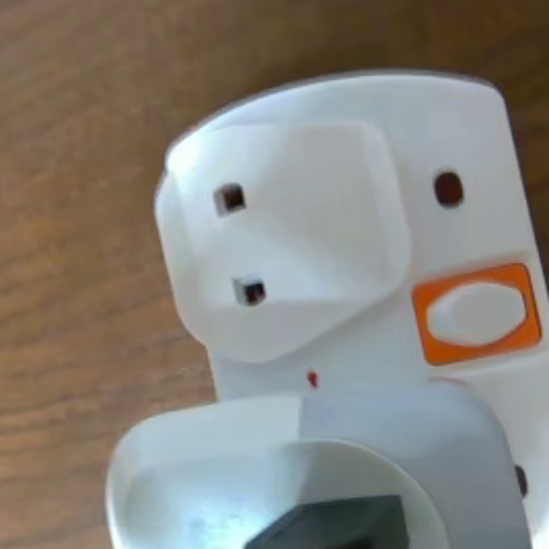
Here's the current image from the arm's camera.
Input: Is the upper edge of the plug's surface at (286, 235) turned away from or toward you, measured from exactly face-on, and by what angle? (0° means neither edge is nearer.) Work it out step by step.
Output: Normal (right, down, forward): (-0.23, -0.02, -0.97)
Result: Away by 4°
